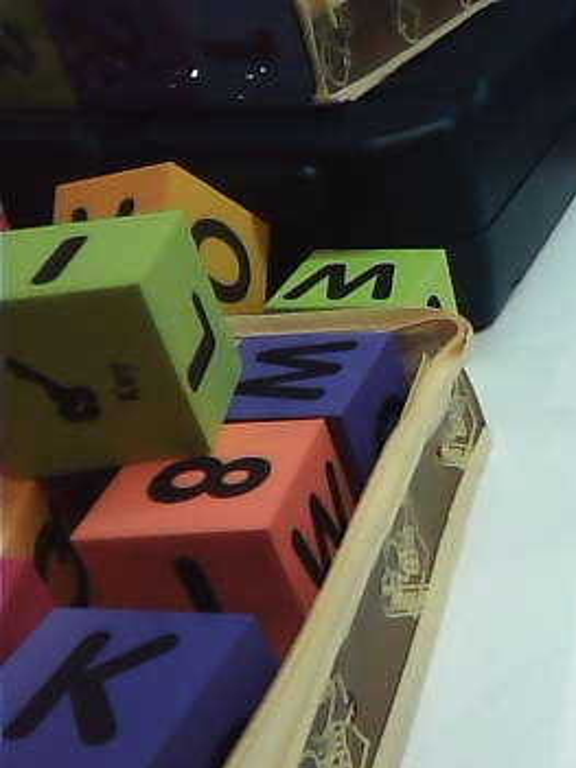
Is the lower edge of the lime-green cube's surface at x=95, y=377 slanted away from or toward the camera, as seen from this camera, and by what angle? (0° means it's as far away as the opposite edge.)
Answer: away from the camera by 30 degrees
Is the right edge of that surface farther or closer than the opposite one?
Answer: closer
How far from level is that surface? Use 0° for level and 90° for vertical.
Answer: 89 degrees
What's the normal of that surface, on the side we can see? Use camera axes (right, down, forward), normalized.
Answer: (-0.14, 0.48, -0.86)
